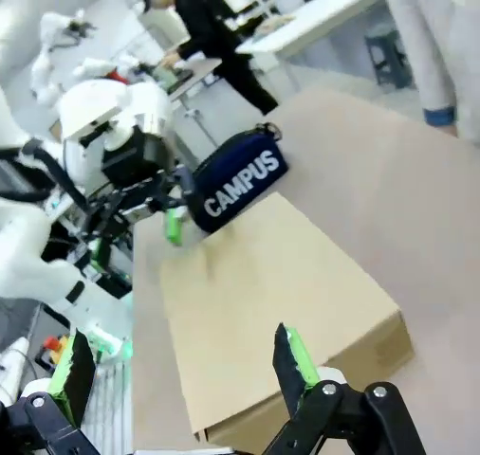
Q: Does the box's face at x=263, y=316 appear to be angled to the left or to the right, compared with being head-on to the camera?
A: To the left
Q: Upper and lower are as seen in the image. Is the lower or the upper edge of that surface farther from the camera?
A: The upper edge
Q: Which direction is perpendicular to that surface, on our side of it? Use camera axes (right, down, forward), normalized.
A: [-0.48, -0.70, -0.53]
